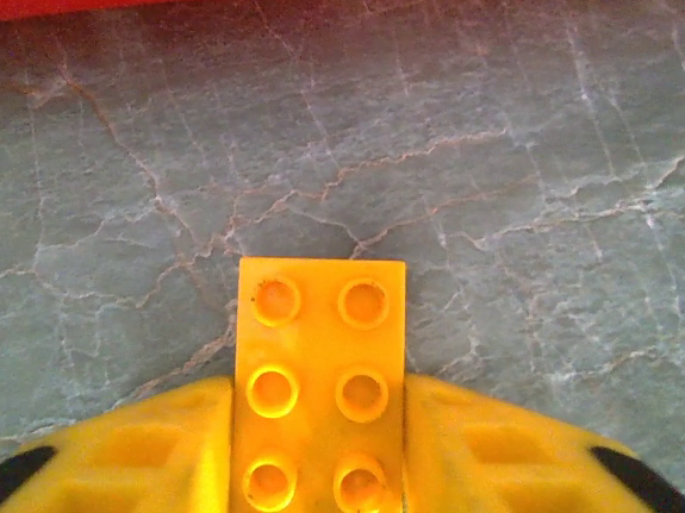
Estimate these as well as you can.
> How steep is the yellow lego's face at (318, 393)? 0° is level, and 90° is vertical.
2 degrees.
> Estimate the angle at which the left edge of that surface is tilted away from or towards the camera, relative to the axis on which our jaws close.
2 degrees away from the camera.
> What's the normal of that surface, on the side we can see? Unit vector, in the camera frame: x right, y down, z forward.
x=0.02, y=-0.03, z=-1.00
